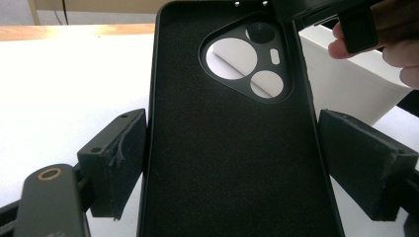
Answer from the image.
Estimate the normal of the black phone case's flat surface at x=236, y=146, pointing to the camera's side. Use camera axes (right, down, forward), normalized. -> (0.01, -0.43, -0.90)
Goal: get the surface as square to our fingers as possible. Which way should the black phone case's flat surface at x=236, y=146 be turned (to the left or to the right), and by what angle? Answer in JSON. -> {"turn": "left", "degrees": 1}
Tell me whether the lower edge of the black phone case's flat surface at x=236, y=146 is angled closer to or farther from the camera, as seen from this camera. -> Closer.
